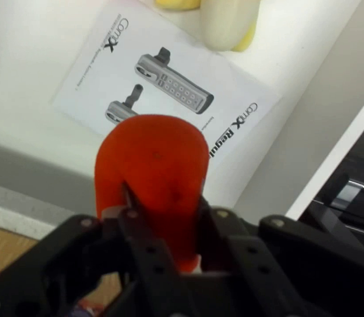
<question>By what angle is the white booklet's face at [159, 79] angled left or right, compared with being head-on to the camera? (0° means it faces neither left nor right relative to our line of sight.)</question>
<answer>Right by 2°</answer>
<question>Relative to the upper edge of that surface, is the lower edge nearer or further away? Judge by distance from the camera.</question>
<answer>Further away</answer>
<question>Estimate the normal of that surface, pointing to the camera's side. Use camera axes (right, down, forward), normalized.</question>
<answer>x=0.10, y=0.43, z=-0.90</answer>
